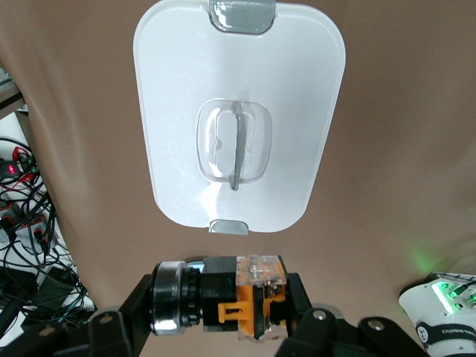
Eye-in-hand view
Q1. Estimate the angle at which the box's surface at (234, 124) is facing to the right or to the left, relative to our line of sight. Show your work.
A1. Normal (right, down, forward): (-0.03, 0.61, -0.79)
Result: 3 deg left

